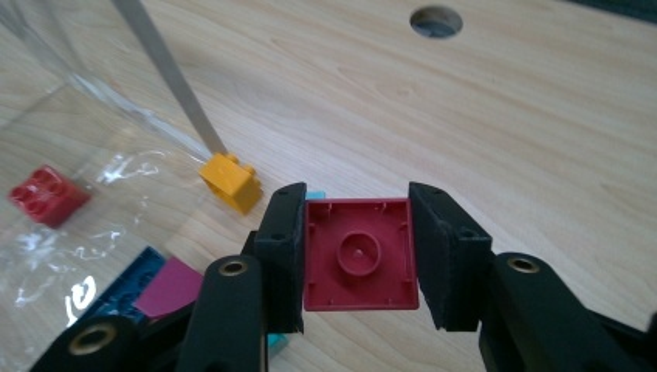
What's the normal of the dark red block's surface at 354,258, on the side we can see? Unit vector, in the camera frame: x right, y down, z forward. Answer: [-0.03, -0.42, -0.91]
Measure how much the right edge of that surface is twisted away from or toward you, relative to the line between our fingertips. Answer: 2° toward.
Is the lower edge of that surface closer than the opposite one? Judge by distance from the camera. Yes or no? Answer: Yes.
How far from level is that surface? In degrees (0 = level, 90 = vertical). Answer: 3°.
